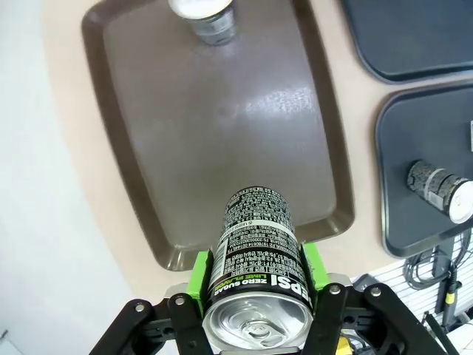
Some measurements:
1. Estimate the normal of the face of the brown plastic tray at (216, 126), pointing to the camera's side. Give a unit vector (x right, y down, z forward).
[-0.03, 0.29, -0.96]
